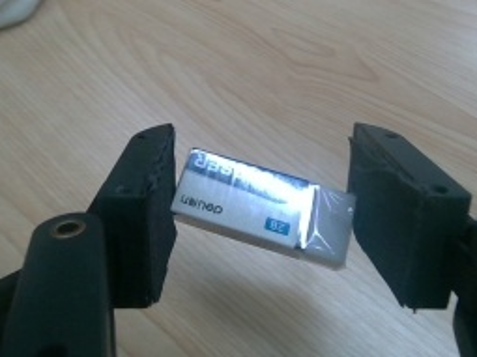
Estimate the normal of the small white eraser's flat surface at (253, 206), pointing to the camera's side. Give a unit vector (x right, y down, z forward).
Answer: (-0.05, -0.38, -0.92)
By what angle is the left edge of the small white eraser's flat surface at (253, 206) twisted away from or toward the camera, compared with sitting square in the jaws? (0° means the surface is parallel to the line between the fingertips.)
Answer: away from the camera by 5°
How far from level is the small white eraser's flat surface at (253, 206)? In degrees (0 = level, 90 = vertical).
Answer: 2°
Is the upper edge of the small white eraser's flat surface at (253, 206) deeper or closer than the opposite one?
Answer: deeper
